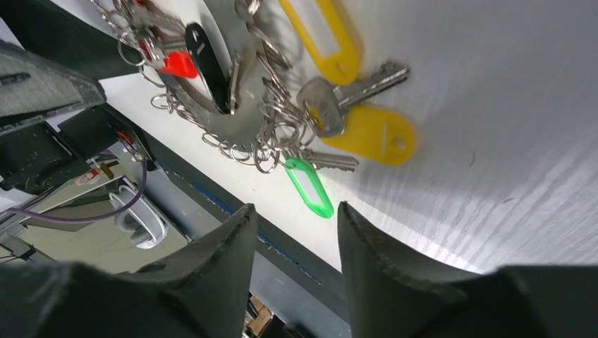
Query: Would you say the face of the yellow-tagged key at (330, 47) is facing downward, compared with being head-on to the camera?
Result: yes
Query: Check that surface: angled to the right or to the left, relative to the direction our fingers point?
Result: left
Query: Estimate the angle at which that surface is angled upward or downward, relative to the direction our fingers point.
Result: down by 2°
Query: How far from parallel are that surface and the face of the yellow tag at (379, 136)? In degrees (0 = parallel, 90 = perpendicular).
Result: 0°
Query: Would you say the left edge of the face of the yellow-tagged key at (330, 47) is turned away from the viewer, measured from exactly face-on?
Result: yes
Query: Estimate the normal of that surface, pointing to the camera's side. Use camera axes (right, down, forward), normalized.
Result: (-0.63, 0.61, -0.47)
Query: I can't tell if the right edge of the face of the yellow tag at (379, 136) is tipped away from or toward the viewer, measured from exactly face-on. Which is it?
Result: toward
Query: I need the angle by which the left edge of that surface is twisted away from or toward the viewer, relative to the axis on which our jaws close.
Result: away by 39°
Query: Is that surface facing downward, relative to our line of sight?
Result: yes
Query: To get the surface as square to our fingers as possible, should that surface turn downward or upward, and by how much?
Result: turn it up by 2°
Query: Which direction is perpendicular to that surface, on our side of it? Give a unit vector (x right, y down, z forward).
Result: (-0.64, 0.61, -0.47)
